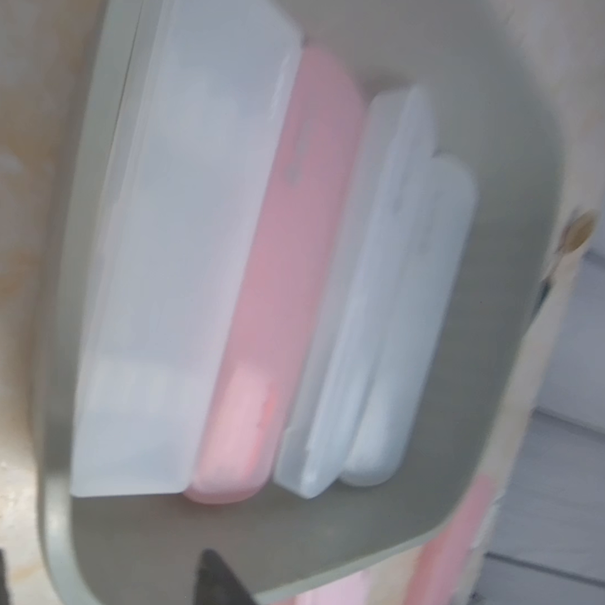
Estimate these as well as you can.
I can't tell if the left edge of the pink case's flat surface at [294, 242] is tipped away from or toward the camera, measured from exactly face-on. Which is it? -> Toward the camera.
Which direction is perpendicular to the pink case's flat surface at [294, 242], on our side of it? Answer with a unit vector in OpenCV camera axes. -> (0.83, 0.14, -0.54)
